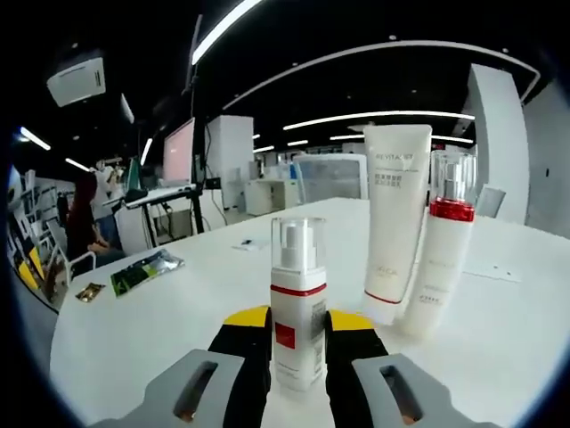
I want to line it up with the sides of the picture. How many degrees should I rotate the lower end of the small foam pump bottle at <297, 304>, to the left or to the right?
turn it 2 degrees left
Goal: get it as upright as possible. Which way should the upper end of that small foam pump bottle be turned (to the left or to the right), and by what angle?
turn it 1 degree left
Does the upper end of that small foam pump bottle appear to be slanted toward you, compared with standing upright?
no
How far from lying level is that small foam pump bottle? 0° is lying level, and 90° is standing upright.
72 degrees
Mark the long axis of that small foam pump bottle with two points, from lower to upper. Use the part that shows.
<300, 390> and <294, 217>
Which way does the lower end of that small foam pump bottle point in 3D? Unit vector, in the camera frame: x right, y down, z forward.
x=0.03, y=1.00, z=-0.09
